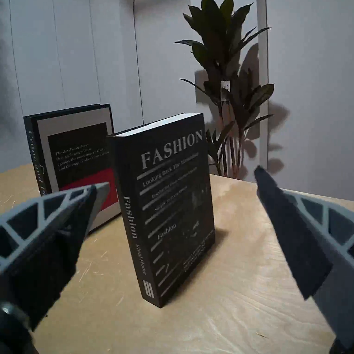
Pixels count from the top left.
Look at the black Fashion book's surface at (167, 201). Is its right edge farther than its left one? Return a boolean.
true

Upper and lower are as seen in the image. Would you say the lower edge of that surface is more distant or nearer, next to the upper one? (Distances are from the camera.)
more distant

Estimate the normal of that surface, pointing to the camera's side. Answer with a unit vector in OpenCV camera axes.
[0.80, 0.13, -0.58]

